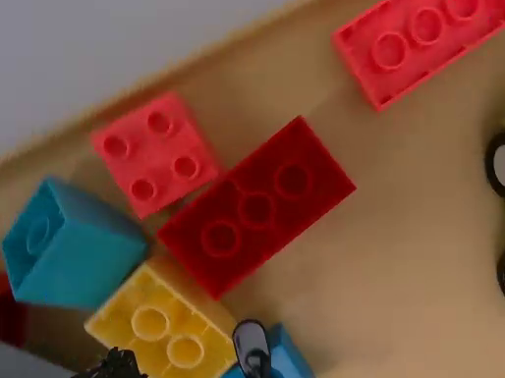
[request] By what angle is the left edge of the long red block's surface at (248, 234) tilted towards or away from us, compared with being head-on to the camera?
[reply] away by 7 deg
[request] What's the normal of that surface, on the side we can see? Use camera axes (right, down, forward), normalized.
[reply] [-0.10, 0.05, -0.99]
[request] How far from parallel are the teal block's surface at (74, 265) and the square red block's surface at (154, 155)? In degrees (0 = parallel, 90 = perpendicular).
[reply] 44 deg
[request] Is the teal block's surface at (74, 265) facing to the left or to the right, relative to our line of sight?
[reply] right
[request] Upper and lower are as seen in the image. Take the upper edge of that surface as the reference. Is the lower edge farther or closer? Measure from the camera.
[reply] farther
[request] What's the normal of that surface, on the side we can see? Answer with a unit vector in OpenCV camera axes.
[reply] [0.43, 0.53, -0.73]
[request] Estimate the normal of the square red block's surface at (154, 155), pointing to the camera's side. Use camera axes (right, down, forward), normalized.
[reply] [-0.08, 0.06, -0.99]
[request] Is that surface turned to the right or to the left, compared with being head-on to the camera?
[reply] left
